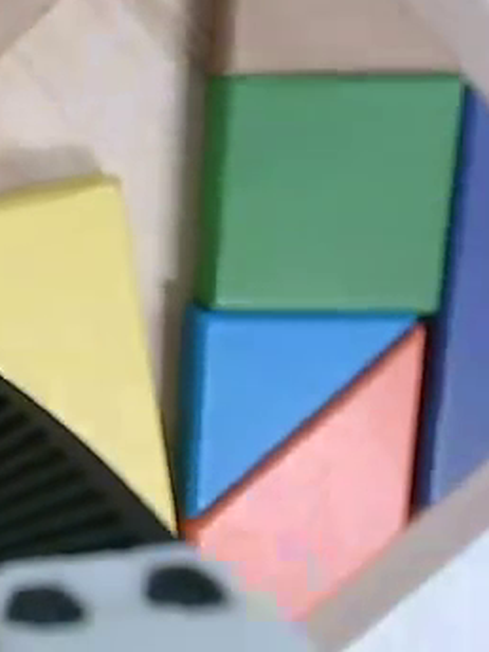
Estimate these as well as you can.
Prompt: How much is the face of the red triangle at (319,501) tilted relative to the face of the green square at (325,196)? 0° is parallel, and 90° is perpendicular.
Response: 0°.

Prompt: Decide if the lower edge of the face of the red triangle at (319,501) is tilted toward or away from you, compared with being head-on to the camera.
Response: Away from me.

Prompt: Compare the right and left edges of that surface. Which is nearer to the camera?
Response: The left edge.

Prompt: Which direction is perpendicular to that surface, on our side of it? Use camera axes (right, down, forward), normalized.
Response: x=0.33, y=0.33, z=-0.88

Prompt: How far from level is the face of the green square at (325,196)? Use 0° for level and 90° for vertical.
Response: 2°.

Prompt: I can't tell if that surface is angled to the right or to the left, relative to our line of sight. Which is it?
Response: To the right.

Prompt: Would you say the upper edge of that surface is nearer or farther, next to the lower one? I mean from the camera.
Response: Nearer.

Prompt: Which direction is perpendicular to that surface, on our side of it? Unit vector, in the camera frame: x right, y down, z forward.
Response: x=0.33, y=0.34, z=-0.88

